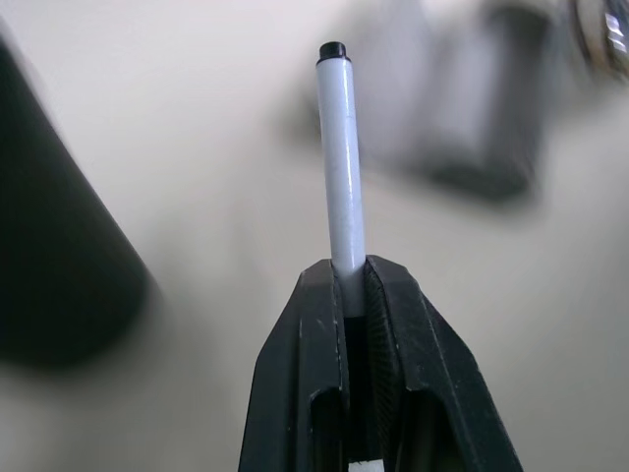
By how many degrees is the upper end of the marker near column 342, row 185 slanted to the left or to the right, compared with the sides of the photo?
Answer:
4 deg left
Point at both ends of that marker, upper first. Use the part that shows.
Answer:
column 332, row 42 and column 351, row 317
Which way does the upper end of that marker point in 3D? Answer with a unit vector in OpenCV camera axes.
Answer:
[-0.06, -1.00, 0.05]
